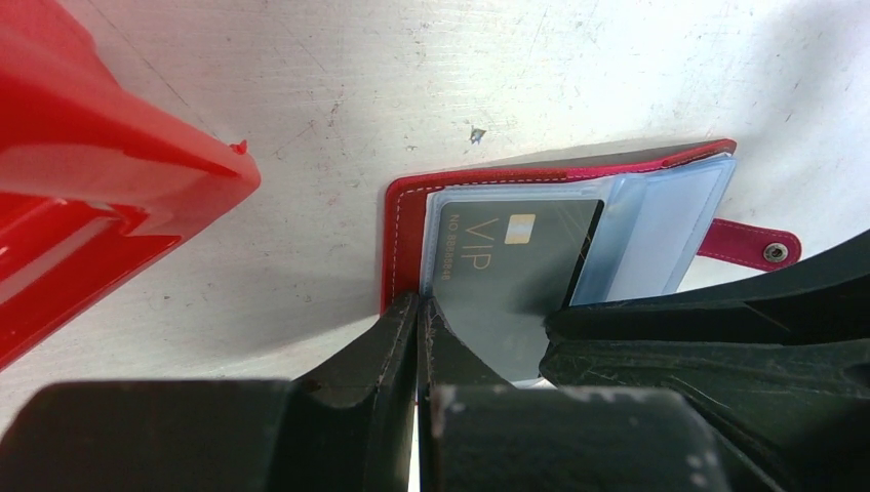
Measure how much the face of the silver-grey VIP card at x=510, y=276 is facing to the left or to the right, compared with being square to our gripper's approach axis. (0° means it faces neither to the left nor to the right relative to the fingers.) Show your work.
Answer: Normal (right, down, forward): (0.31, 0.52, -0.79)
Fingers: (0.01, -0.77, 0.64)
Result: right by 19 degrees
